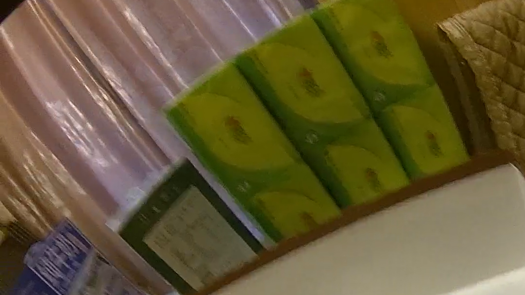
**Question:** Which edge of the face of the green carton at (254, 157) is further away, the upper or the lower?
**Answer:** The lower edge.

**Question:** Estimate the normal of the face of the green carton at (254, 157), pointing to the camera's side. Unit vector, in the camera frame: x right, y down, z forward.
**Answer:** x=0.05, y=0.16, z=-0.99

